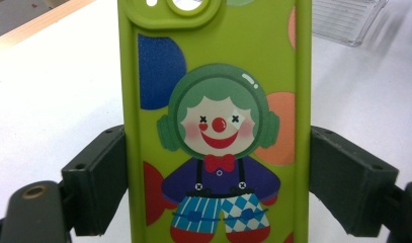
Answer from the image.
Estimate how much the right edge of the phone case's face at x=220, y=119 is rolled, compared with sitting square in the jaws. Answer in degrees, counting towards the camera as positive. 1
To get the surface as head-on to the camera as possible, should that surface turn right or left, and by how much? turn it 5 deg left
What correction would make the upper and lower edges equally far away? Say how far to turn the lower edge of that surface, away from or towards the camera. turn it 5 deg towards the camera
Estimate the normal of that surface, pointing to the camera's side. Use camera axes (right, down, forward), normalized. x=0.03, y=0.10, z=-1.00
